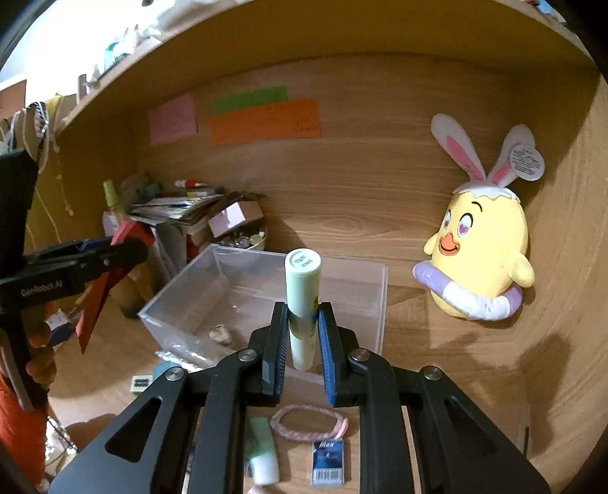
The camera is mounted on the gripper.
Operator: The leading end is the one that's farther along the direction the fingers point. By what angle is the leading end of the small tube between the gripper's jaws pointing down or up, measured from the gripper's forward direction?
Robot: 71 deg down.
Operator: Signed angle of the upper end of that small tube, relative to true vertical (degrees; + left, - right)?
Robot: -5
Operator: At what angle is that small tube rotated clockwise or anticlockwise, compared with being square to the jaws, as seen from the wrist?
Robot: 0 deg.
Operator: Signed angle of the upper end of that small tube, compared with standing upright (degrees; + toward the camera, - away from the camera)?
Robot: 2
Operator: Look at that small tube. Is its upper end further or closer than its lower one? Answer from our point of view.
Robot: Closer.
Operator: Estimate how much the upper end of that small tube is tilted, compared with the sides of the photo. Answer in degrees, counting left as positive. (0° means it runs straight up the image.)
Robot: -1
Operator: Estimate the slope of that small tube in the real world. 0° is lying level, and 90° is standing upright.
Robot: 85 deg.
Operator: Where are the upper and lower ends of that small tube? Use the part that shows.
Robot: 304,248 and 302,370
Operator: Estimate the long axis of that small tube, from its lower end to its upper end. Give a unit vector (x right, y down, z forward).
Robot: (0.01, -0.84, -0.54)
